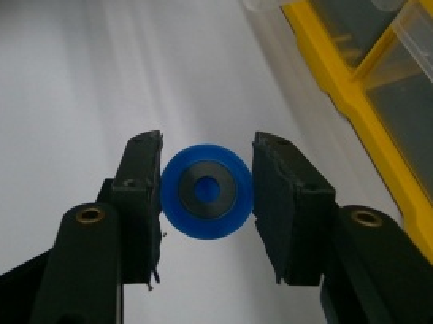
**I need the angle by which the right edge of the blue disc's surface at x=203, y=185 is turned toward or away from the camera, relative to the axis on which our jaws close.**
toward by 5°

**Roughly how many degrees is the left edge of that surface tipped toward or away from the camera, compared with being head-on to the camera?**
toward by 1°

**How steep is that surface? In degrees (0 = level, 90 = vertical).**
15°

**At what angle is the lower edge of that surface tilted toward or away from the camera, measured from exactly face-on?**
toward by 2°

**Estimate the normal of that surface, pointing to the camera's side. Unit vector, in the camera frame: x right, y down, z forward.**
(0.05, -0.09, -0.99)

